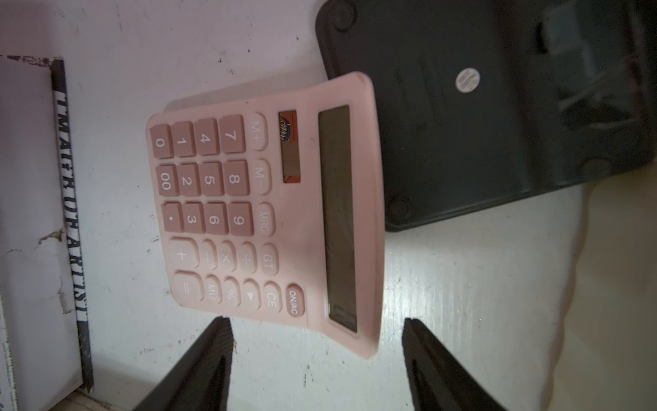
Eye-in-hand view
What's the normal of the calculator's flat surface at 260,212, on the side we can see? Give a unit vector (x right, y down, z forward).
[-0.29, 0.18, -0.94]

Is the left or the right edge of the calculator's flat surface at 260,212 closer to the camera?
Right

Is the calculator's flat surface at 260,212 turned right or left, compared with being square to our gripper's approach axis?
Left

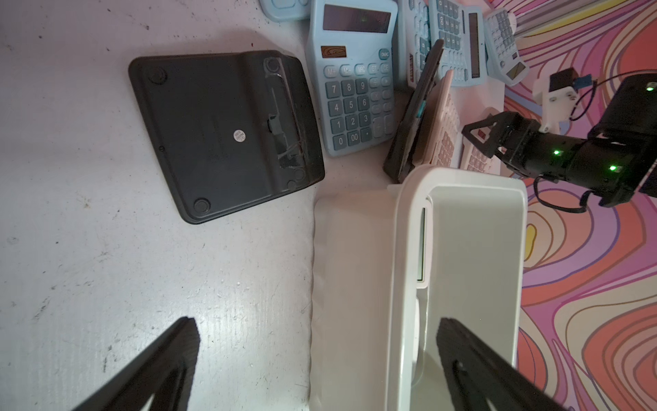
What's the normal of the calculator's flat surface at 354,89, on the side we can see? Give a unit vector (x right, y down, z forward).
[0.59, 0.20, -0.78]

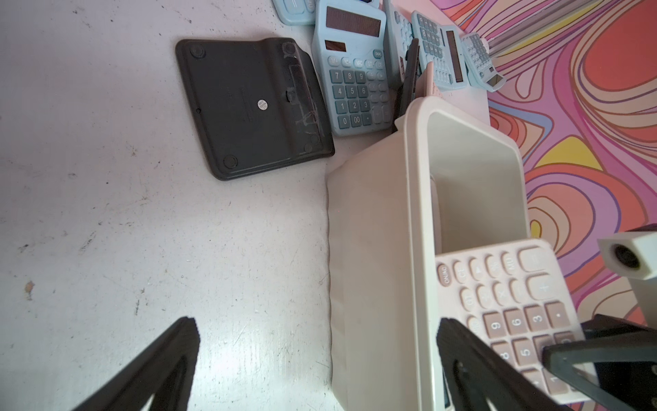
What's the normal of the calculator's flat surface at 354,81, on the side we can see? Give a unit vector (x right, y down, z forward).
[0.59, 0.04, -0.80]

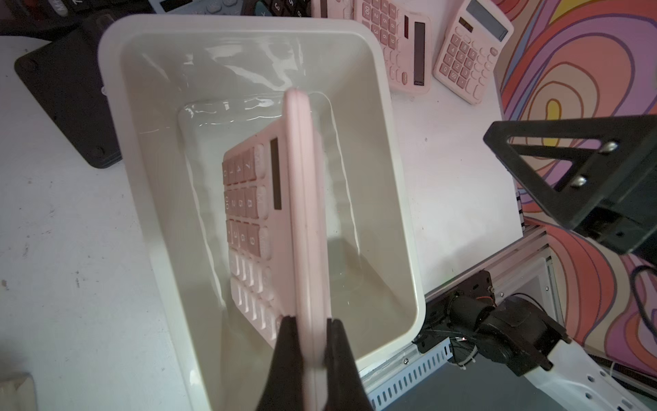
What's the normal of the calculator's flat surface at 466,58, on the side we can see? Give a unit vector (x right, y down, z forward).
[0.26, 0.17, -0.95]

